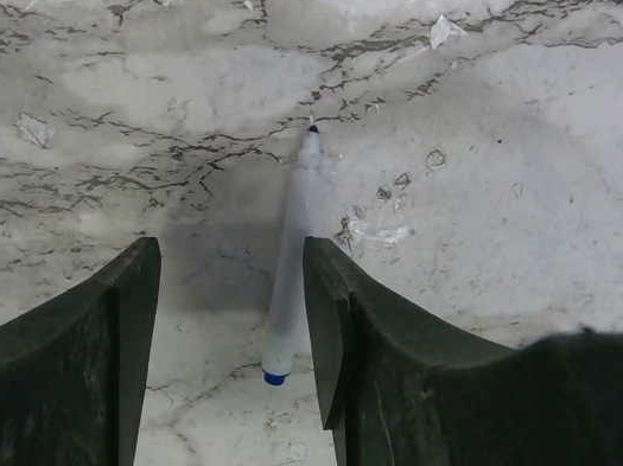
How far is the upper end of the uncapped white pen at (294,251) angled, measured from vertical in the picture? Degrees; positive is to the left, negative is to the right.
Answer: -8
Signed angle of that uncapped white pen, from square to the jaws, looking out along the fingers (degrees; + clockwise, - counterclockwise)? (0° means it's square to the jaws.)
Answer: 8
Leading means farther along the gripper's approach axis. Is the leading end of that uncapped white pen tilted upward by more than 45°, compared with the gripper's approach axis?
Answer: yep
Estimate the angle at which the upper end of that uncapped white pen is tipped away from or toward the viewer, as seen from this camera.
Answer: toward by 24°
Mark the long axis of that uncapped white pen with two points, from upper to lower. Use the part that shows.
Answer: (312,124) and (275,385)
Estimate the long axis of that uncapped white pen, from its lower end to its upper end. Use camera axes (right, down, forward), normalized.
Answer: [0.15, -0.93, -0.34]
